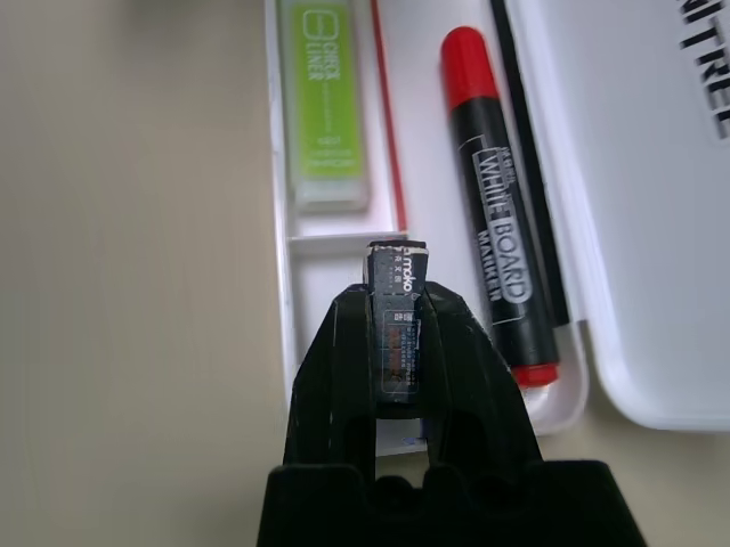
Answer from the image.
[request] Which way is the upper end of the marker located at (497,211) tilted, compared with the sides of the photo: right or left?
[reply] Left.
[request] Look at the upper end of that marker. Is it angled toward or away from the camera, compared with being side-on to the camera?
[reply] Away.
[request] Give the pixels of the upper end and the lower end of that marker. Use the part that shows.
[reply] (457,28) and (534,386)
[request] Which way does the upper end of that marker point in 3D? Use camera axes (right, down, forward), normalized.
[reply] x=-0.12, y=-0.96, z=0.24
